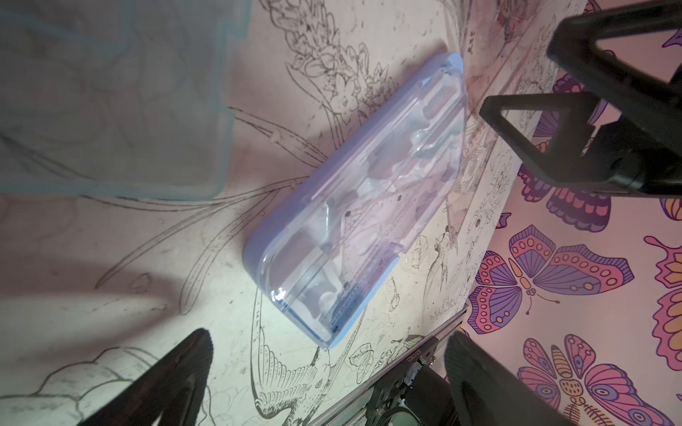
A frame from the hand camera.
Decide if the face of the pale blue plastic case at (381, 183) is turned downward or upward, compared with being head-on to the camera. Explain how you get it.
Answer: Normal (right, down, forward): (0.62, 0.34, -0.71)
Result: downward
